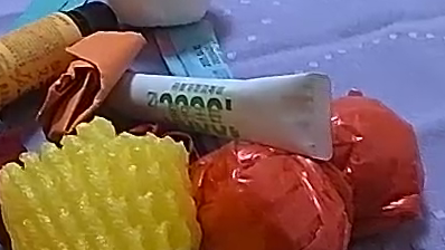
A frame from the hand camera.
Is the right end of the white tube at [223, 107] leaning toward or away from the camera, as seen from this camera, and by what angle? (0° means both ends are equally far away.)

toward by 42°

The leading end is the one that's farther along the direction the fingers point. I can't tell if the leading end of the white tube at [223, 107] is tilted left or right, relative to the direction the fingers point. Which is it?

left

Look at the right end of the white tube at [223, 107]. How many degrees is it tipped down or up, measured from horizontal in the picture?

down by 7°

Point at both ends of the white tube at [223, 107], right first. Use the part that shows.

[335, 120] and [112, 92]

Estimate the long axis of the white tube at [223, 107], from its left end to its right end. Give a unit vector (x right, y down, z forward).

[0.75, 0.11, -0.65]

